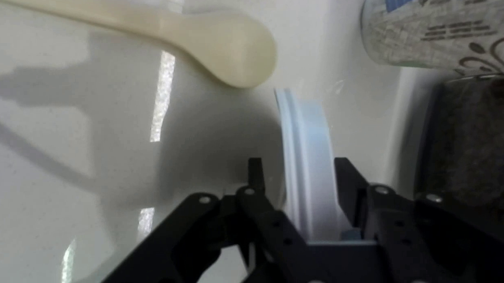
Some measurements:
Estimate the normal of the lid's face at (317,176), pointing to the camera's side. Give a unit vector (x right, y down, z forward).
(0.12, -0.35, -0.93)
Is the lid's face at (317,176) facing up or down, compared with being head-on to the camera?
up
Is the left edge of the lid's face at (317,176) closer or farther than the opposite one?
closer
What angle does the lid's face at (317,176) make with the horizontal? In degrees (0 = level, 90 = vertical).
42 degrees
